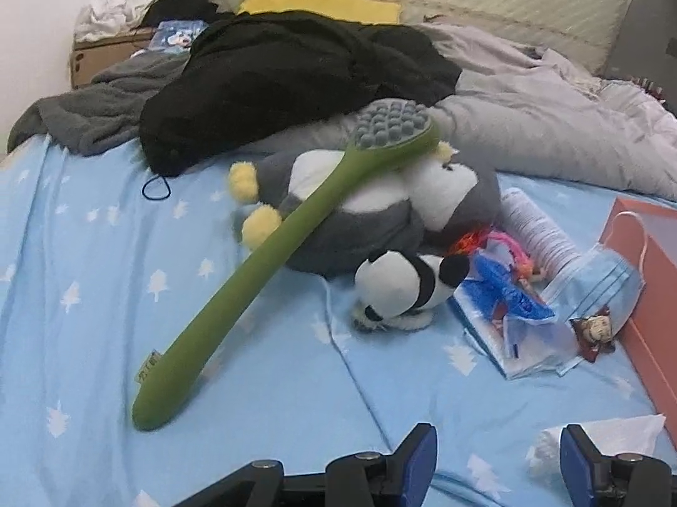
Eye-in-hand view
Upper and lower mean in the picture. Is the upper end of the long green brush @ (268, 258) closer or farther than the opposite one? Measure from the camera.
farther

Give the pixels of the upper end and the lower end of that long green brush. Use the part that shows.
(425, 108) and (137, 428)

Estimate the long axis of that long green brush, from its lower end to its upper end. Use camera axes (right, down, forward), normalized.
(0.58, -0.66, 0.48)

